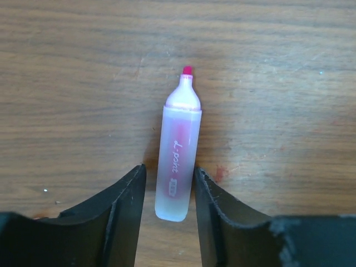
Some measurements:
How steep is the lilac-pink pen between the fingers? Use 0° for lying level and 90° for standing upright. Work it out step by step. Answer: Ends: lower (171, 221); upper (186, 66)
Axis, upper to lower (right, down, forward): [-0.10, 0.97, 0.22]
Up: [-0.12, 0.26, -0.96]
Result: 3°.
